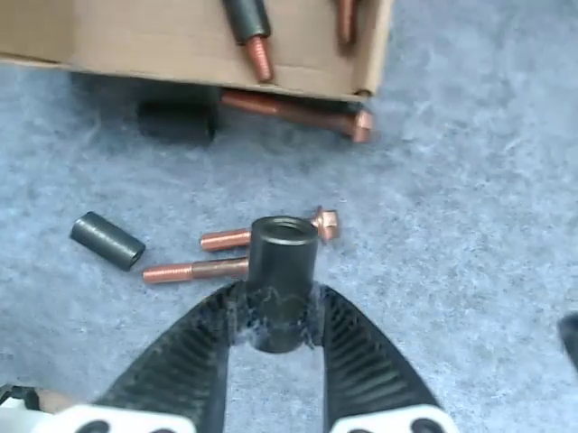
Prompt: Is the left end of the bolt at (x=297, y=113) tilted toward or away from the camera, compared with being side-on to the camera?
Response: Away from the camera.

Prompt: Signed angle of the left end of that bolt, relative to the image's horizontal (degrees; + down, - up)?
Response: -13

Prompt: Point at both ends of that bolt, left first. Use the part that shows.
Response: (x=222, y=95) and (x=372, y=130)

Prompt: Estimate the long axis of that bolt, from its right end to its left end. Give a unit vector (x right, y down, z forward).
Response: [-0.96, -0.25, 0.12]

